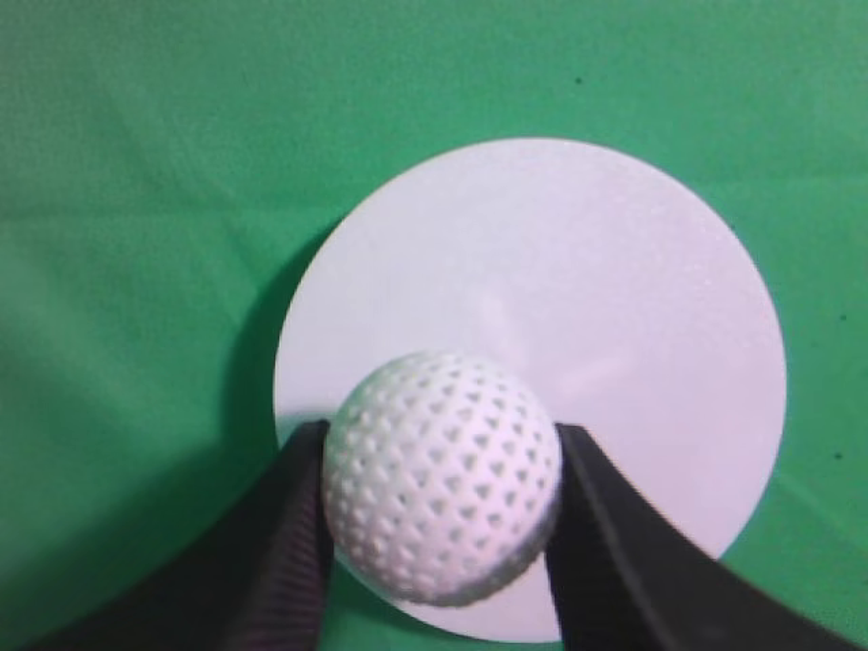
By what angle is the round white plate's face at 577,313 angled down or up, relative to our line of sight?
down by 7 deg
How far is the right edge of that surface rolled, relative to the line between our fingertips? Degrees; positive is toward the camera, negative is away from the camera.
2
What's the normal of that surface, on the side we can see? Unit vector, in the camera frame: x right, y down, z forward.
[-0.04, 0.13, -0.99]
